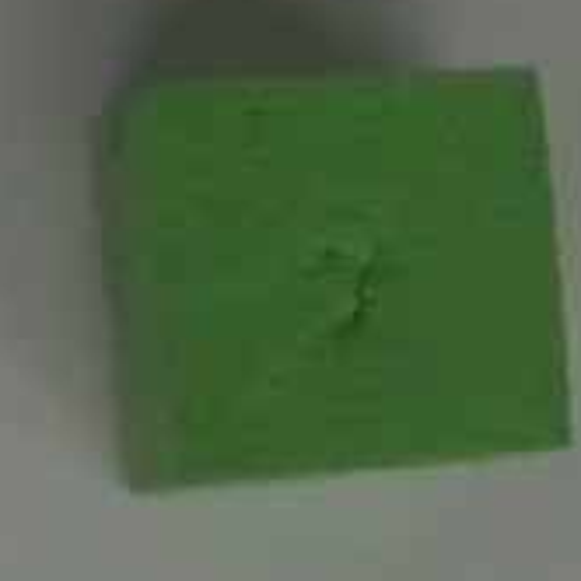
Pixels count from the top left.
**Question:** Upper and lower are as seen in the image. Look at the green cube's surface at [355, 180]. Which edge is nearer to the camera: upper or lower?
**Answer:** The lower edge

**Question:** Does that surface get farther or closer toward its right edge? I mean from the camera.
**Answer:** Farther

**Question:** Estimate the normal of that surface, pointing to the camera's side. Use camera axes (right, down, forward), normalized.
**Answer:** x=0.19, y=-0.14, z=-0.97

